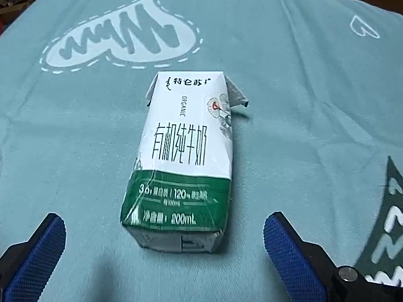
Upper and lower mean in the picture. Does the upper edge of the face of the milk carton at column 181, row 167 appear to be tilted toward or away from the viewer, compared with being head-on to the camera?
Away from the viewer.
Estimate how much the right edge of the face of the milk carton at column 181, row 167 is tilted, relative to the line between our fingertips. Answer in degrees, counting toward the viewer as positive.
3
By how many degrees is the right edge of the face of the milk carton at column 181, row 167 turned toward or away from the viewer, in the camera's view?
Away from the viewer by 1 deg.
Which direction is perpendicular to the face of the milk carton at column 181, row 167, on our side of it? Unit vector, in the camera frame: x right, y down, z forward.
[0.07, -0.49, -0.87]
